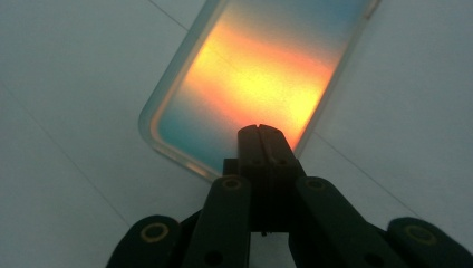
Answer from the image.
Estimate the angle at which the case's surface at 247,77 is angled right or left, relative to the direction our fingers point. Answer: 9 deg left.
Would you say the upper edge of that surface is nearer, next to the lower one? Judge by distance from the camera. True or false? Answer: False.
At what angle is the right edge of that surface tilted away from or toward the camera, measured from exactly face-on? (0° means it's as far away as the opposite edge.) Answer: 6 deg toward.
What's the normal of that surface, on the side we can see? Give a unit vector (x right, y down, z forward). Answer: (-0.14, -0.14, -0.98)
